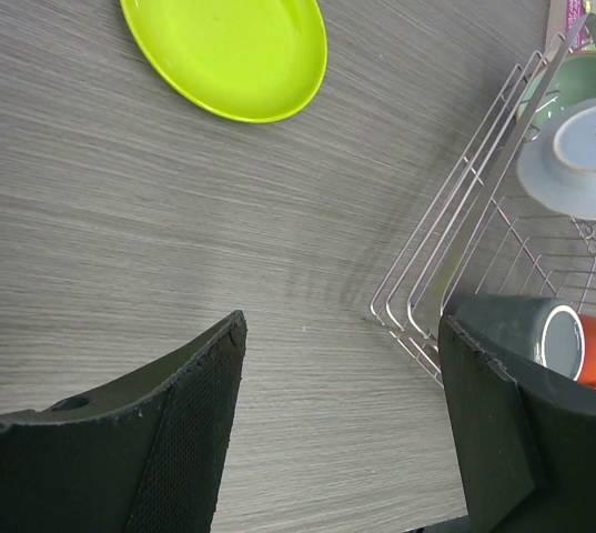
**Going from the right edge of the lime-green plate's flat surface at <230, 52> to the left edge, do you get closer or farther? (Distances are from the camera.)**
Closer

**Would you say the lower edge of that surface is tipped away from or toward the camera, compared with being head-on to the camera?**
Toward

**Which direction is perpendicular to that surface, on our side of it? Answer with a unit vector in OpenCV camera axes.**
x=0.49, y=-0.09, z=-0.87

